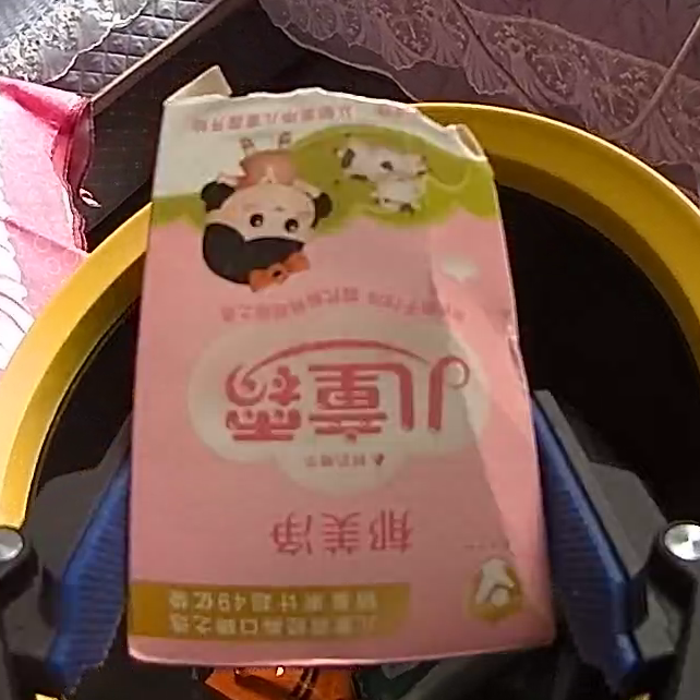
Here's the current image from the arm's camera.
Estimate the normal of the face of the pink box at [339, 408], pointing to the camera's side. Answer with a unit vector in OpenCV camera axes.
(0.04, -0.27, -0.96)
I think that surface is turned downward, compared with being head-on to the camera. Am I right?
nope
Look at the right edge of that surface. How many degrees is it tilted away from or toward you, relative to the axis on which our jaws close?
away from me by 1 deg
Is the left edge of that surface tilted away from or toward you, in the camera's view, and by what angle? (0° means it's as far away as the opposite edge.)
toward me by 1 deg
